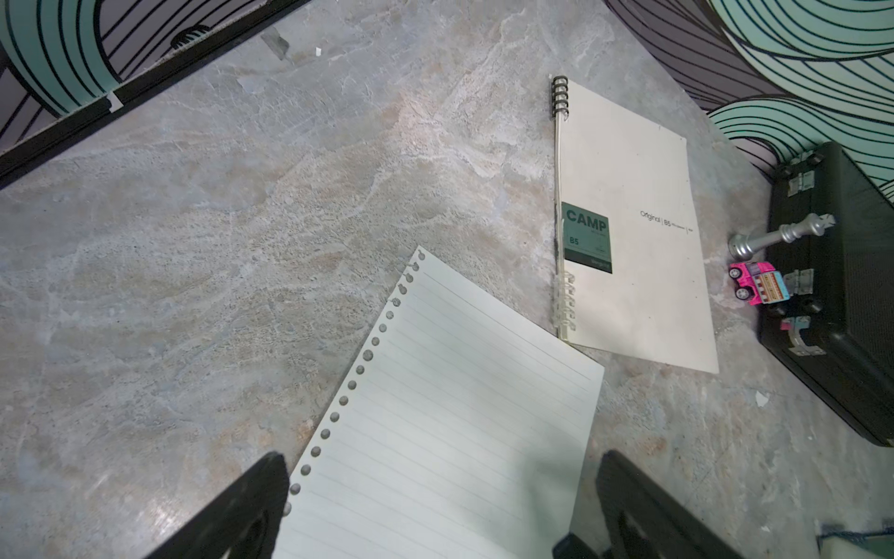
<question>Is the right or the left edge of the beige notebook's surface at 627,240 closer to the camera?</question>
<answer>left</answer>
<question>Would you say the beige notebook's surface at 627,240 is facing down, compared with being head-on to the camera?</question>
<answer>no</answer>
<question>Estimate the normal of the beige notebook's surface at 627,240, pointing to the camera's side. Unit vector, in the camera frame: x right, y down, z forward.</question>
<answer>x=0.34, y=-0.27, z=-0.90</answer>
